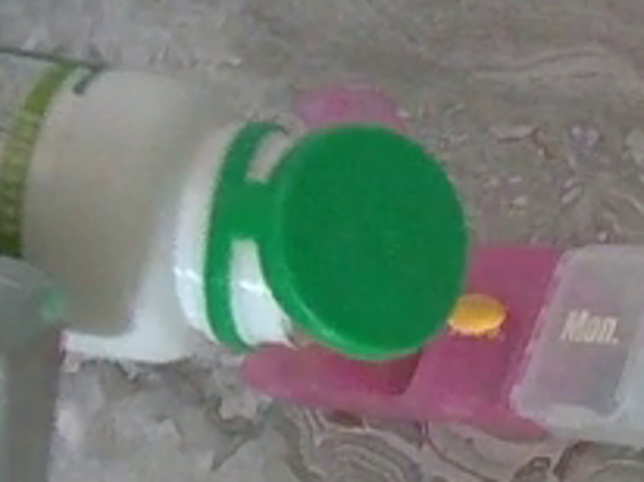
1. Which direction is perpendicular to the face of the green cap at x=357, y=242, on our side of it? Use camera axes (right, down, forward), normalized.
[0.49, -0.13, -0.86]
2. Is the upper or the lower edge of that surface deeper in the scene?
Upper.
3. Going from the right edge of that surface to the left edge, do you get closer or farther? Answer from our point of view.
Closer.
